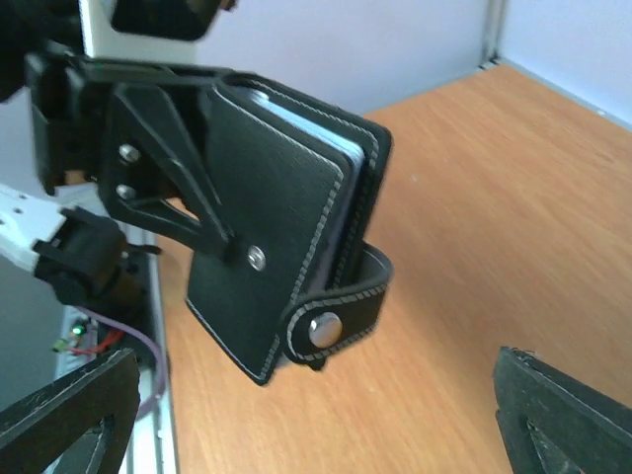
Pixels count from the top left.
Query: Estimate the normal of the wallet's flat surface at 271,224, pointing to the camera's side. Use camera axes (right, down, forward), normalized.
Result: x=-0.63, y=0.21, z=-0.75
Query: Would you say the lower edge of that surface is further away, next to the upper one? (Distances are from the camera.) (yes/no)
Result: Yes.
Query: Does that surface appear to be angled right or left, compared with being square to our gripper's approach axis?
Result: Left.
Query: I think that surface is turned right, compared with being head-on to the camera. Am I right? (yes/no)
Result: No.
